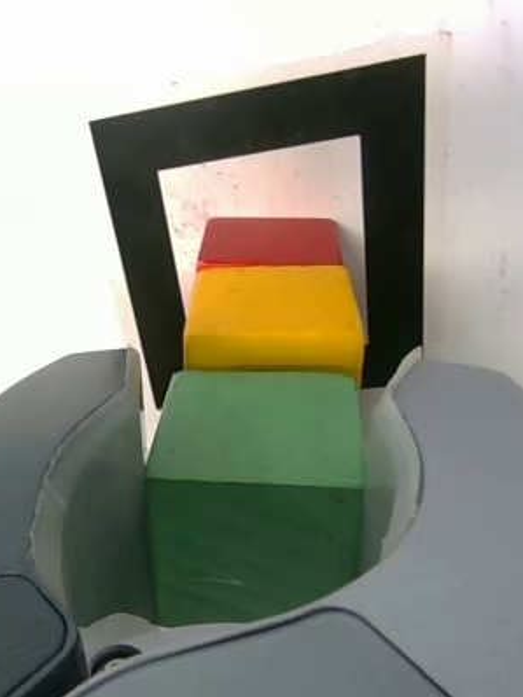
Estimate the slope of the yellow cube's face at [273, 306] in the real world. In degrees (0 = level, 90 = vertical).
88°
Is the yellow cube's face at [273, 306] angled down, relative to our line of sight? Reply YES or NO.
NO
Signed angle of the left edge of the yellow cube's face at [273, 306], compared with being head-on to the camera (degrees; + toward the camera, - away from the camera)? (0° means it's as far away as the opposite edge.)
0
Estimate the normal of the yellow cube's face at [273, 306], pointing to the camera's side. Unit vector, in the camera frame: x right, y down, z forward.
[0.00, -0.86, -0.50]
